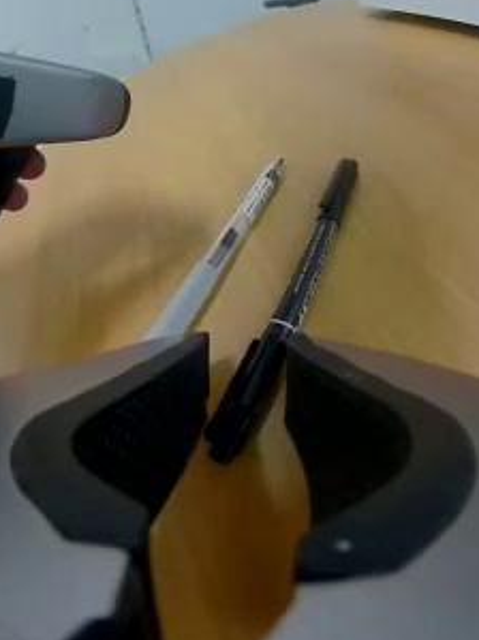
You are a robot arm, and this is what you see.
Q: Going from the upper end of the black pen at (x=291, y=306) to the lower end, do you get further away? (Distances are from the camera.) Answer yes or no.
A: No
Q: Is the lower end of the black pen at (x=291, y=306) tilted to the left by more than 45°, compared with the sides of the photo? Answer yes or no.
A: No
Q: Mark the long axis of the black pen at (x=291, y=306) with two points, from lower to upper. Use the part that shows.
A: (x=215, y=460) and (x=352, y=160)
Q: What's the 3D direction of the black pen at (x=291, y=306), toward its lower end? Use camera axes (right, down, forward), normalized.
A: x=-0.46, y=0.84, z=-0.29
